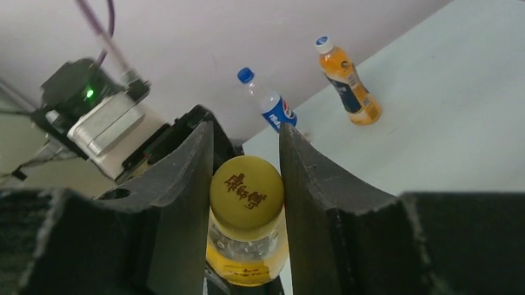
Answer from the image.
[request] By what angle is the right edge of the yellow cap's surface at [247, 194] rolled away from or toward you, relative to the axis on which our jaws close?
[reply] toward by 1°
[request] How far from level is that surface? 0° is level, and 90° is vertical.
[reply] 37°
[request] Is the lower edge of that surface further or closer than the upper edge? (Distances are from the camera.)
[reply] closer
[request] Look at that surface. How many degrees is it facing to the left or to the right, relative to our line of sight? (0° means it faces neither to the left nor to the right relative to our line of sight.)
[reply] left by 2°
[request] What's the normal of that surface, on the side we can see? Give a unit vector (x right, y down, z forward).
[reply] [0.00, -0.41, -0.91]
